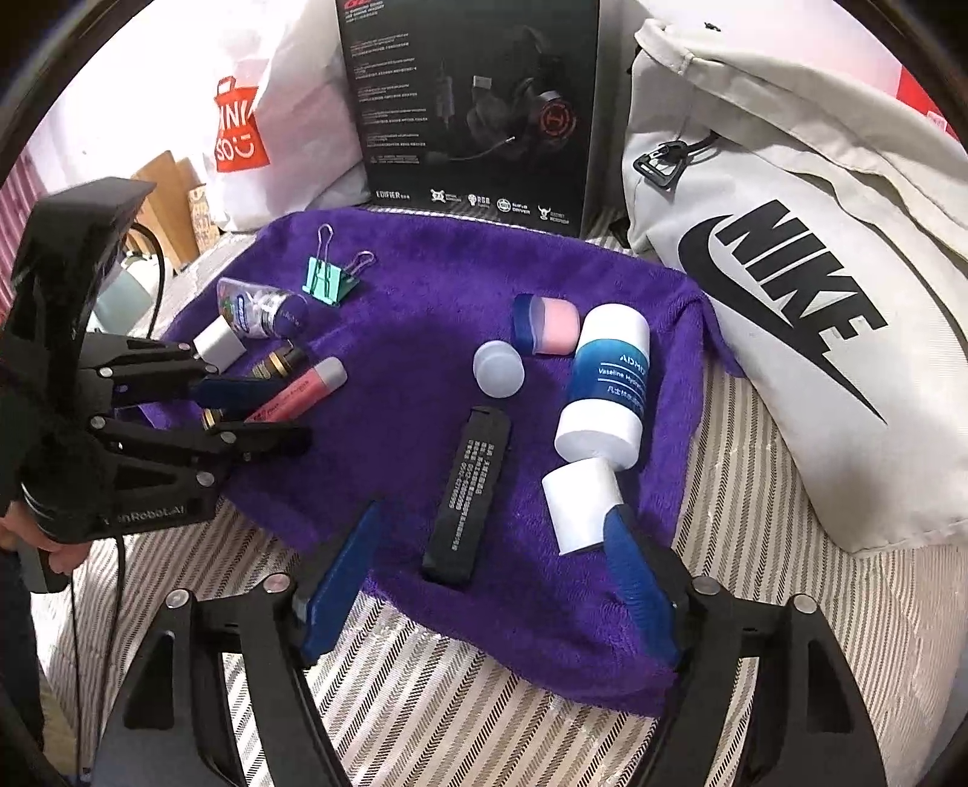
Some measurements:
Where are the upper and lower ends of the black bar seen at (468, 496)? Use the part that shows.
(493, 406) and (443, 585)

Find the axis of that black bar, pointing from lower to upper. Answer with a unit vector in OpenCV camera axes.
x=0.25, y=-0.81, z=0.54

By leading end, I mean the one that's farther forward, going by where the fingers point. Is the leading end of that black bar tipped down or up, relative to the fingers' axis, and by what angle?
44 deg up

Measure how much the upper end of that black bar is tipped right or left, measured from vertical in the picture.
16 deg right

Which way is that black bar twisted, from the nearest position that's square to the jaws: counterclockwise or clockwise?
clockwise

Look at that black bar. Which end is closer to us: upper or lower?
lower

